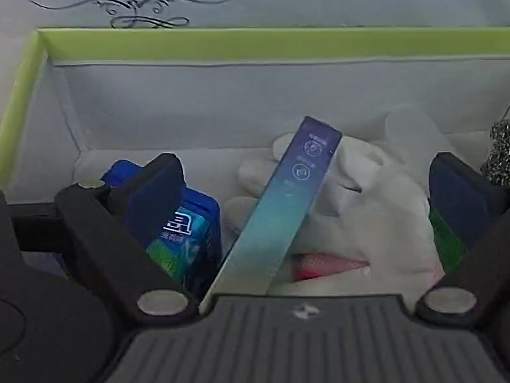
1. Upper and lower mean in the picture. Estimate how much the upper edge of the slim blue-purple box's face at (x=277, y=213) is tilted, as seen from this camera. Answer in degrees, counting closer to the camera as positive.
-28
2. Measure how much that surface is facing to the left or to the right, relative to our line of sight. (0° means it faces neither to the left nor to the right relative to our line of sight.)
right by 15 deg
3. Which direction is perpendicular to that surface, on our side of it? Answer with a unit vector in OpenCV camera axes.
(0.19, -0.50, -0.85)
